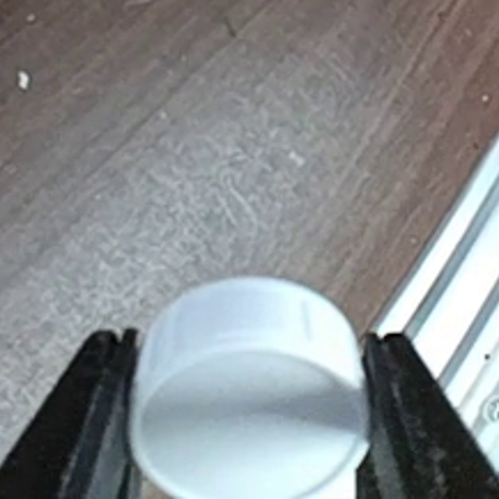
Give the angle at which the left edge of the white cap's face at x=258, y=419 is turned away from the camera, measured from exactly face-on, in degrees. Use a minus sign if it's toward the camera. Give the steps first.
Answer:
Normal (right, down, forward): [0.05, 0.48, -0.88]
Result: -4
